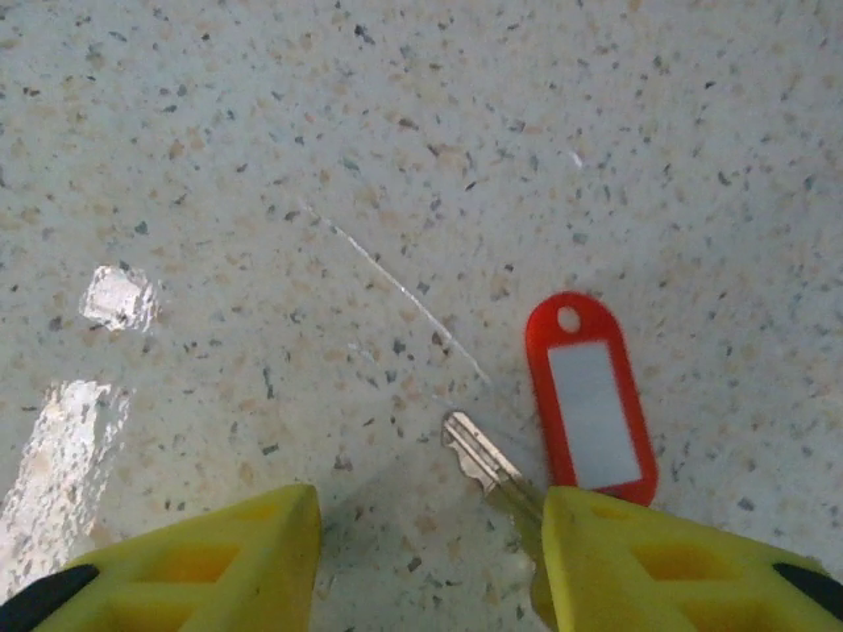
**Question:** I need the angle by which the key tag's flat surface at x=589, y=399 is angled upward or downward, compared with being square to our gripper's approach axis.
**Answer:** upward by 41°

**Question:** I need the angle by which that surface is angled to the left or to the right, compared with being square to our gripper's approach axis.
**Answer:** to the right by 14°

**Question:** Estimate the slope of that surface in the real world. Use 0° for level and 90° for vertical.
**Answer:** 1°

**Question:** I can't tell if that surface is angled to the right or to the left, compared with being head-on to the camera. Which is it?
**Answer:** to the right

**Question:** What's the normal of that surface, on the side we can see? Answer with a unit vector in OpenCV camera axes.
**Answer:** (0.16, -0.27, -0.95)

